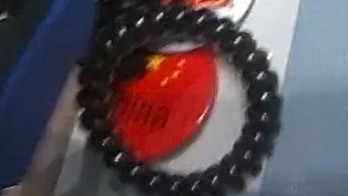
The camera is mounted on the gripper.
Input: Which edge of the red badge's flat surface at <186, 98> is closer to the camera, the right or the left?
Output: The right edge
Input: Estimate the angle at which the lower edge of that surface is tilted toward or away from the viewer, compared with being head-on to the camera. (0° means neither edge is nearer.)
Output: Toward the viewer by 20°
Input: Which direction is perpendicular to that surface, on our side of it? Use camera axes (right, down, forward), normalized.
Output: (-0.40, -0.32, -0.86)
